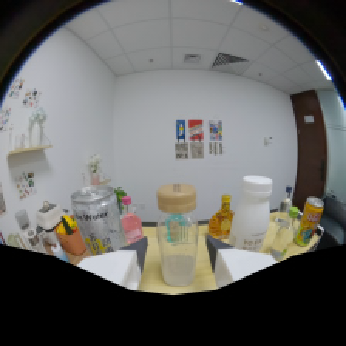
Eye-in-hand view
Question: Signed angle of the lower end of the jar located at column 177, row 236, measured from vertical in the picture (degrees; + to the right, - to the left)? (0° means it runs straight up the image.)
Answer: 2

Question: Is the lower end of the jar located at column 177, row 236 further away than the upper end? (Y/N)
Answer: Y

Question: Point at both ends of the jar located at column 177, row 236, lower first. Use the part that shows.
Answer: column 179, row 285 and column 175, row 184

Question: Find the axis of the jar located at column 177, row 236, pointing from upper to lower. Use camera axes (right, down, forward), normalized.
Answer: (0.04, 0.99, 0.13)

